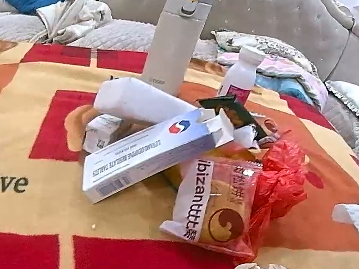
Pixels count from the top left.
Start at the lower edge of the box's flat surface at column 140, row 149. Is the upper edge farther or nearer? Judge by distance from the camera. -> farther
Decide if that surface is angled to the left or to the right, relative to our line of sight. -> left
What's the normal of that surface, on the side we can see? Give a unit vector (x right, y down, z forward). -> [-0.32, -0.76, -0.57]
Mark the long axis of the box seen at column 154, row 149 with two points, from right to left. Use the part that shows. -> column 230, row 119 and column 80, row 184
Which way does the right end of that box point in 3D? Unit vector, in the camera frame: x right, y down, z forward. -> [0.93, -0.36, -0.03]
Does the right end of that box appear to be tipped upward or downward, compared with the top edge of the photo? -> up
